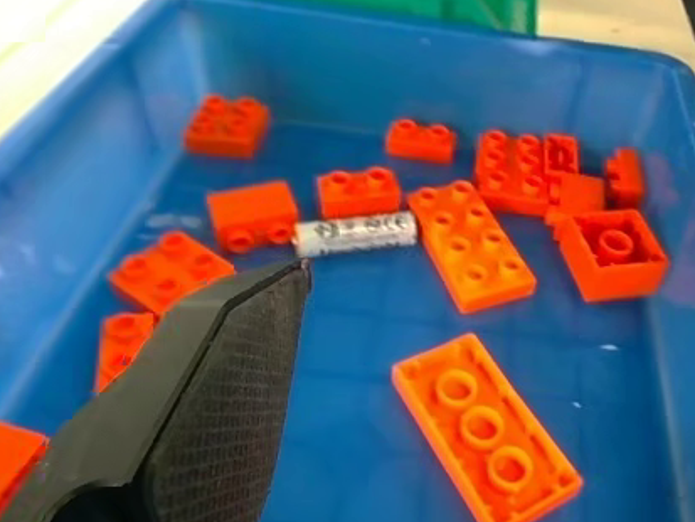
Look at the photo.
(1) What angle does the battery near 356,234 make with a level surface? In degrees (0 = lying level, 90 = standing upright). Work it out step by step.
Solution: Ends: left 293,242; right 416,226
Axis, right to left (right, down, forward): (-0.99, 0.13, -0.10)
Up: (-0.03, -0.68, -0.73)
Result: 1°
